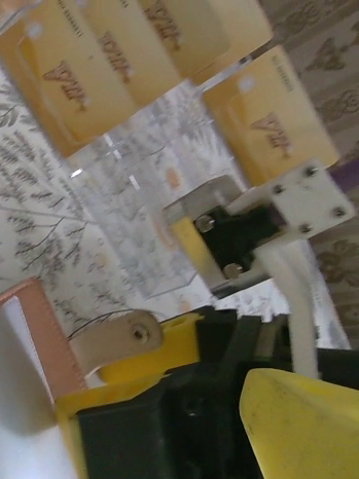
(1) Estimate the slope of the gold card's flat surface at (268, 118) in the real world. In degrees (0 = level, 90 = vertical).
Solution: 54°
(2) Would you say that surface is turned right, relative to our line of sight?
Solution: yep
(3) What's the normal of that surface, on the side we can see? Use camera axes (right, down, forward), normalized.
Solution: (0.24, 0.18, -0.95)
